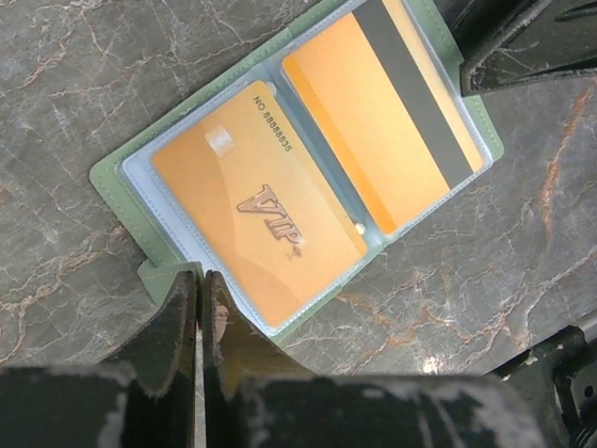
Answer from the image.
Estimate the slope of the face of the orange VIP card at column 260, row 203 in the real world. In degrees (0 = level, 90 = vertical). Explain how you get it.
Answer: Normal (right, down, forward): [0.37, 0.08, -0.93]
Up: [0.43, 0.09, -0.90]
Result: 4 deg
